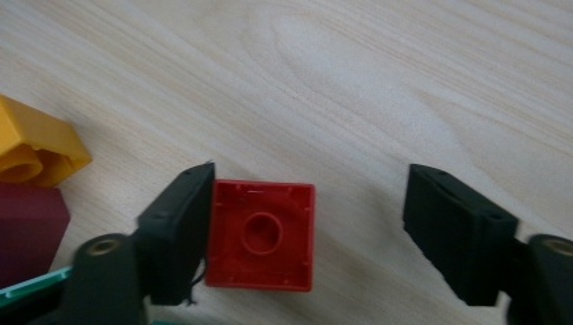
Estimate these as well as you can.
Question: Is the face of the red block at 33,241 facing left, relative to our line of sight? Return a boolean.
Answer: false

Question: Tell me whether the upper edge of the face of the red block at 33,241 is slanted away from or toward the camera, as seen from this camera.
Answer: toward the camera

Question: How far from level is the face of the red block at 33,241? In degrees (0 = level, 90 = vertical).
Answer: 86 degrees

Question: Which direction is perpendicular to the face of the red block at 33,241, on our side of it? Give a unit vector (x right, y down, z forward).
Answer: [0.96, 0.27, 0.01]

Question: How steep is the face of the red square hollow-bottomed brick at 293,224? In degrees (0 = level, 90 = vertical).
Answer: 2 degrees

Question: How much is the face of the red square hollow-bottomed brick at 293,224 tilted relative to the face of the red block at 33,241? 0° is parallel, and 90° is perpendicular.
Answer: 84 degrees

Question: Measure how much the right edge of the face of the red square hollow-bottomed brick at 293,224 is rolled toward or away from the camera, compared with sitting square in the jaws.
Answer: toward the camera by 2 degrees

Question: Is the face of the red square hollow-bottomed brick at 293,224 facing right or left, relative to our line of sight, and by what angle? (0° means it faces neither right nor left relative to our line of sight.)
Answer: left by 1 degree

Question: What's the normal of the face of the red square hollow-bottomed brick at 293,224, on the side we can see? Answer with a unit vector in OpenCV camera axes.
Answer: [-0.03, -0.20, -0.98]

